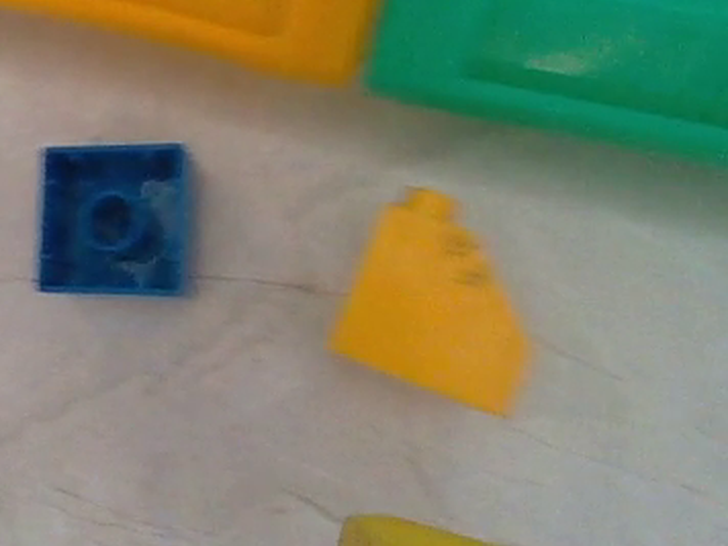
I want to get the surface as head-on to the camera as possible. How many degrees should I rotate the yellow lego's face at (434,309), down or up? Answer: Turn it 2° down
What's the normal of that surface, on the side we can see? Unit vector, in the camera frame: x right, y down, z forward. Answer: (0.03, -0.08, -1.00)
